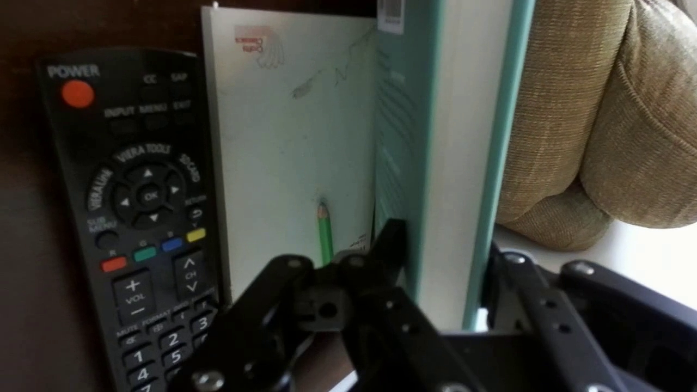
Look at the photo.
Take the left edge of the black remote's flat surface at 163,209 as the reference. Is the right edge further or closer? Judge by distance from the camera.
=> further
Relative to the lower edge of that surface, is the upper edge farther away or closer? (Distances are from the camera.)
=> closer
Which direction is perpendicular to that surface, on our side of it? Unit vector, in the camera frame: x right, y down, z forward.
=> (0.73, 0.32, -0.61)
